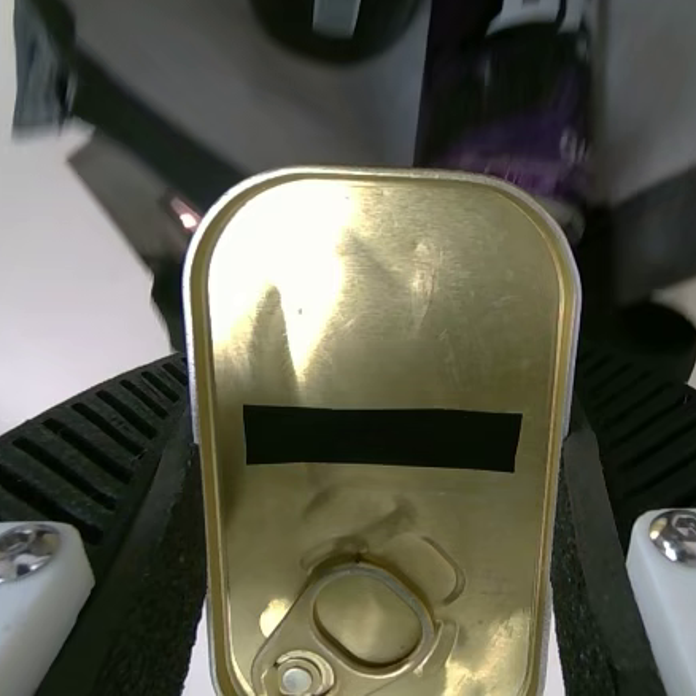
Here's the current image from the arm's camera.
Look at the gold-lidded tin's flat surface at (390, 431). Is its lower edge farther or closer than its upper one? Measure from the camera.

farther

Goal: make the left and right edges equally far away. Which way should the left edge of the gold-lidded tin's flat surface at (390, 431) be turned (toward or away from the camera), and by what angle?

turn it toward the camera by 3°

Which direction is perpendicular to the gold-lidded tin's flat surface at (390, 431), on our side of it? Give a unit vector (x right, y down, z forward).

(-0.11, 0.19, -0.98)

